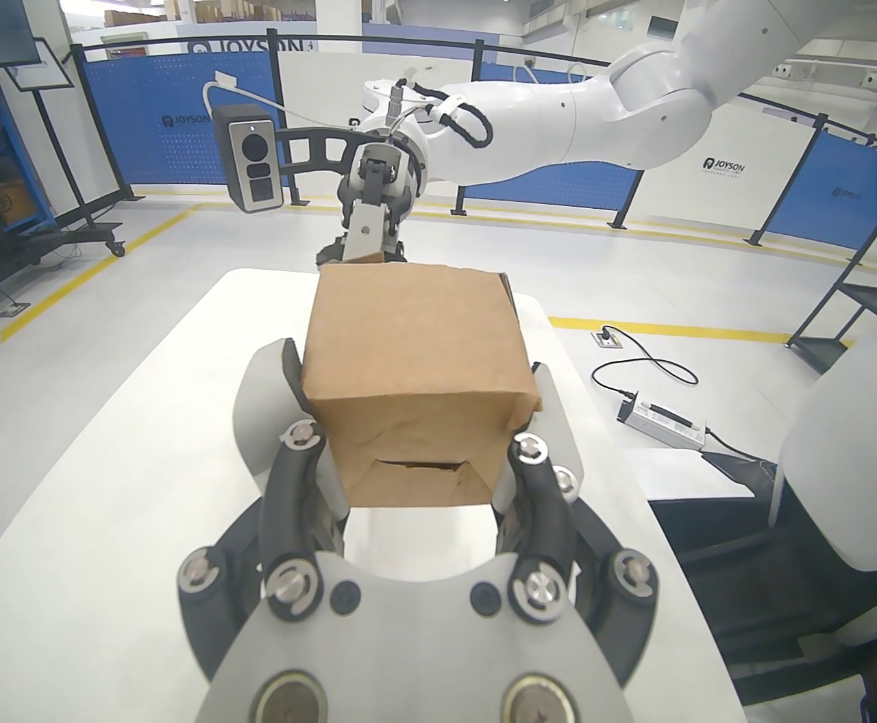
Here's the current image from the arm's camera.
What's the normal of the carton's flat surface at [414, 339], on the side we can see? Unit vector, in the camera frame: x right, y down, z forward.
[0.07, -0.66, -0.75]

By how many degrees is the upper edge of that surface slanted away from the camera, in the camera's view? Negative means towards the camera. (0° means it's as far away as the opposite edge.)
45

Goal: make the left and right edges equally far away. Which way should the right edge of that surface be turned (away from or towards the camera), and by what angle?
turn it 1° towards the camera

